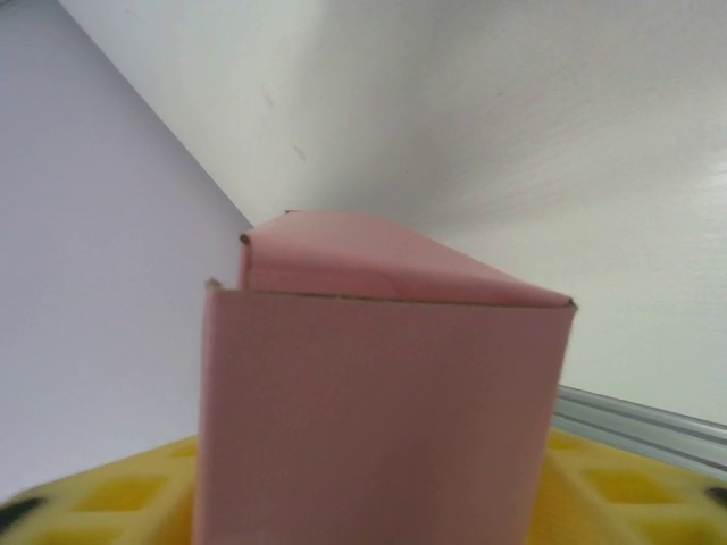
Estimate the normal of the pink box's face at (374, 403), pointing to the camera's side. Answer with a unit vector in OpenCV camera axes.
[0.16, 0.21, -0.97]
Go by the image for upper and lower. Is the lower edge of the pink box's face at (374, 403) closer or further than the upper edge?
Further.
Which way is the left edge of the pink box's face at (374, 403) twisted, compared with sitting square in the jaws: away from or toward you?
Toward me.
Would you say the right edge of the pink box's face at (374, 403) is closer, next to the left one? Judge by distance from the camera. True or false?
False.
